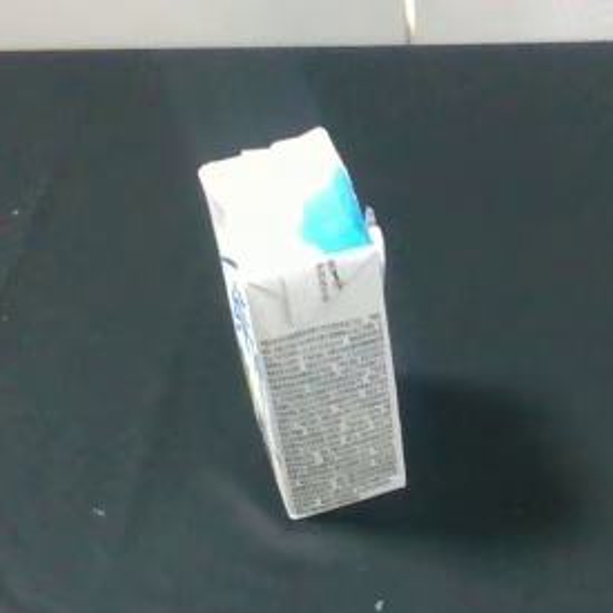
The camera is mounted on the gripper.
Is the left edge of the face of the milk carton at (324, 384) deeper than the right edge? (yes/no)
No.
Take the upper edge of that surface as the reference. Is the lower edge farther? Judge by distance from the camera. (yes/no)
Yes.
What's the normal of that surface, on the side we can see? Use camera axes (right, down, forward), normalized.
(0.25, 0.63, -0.73)
